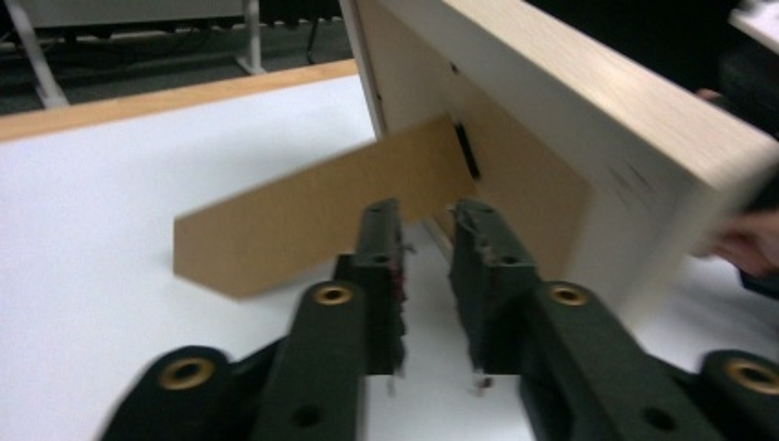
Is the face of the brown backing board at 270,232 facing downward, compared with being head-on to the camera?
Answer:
yep
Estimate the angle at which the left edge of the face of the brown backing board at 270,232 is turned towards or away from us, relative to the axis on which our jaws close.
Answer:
away from us by 12°
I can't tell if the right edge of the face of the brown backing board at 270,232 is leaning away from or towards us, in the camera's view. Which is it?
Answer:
towards us
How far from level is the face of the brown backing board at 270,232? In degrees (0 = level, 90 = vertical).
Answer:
68°
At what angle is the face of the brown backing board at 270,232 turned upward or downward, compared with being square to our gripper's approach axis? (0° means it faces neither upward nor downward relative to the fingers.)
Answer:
downward by 1°
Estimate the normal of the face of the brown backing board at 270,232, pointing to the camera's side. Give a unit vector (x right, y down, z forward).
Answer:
(-0.20, 0.31, -0.93)
